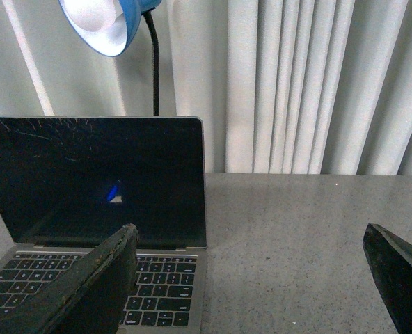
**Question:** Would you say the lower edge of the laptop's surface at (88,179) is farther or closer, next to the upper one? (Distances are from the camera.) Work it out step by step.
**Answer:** Normal (right, down, forward): (-0.08, 0.49, -0.87)
Result: farther

